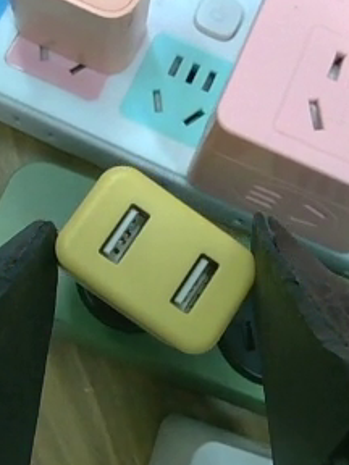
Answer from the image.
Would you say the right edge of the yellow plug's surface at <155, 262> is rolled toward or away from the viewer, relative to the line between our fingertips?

Away

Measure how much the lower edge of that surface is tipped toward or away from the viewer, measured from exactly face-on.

Toward by 1 deg

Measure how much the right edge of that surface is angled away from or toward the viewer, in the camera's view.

Away by 6 deg

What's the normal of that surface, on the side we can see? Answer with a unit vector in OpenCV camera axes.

(0.13, -0.07, -0.99)

